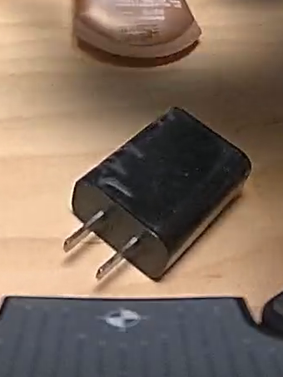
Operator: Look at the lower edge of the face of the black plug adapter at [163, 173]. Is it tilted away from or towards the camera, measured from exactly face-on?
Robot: Towards.
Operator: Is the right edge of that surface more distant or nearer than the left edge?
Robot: More distant.
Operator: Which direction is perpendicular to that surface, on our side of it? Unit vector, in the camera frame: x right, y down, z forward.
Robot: x=0.20, y=-0.52, z=-0.83
